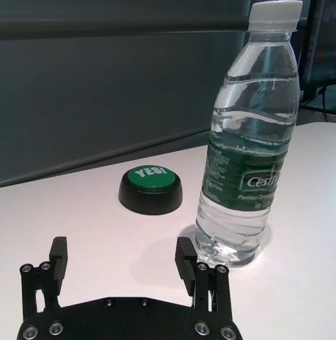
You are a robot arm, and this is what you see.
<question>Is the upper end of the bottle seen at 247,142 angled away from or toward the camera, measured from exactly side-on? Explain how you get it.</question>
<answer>Ends: upper 278,0; lower 220,263
Axis, lower to upper (right, down, forward): [0.10, -0.92, -0.37]
Result: toward</answer>
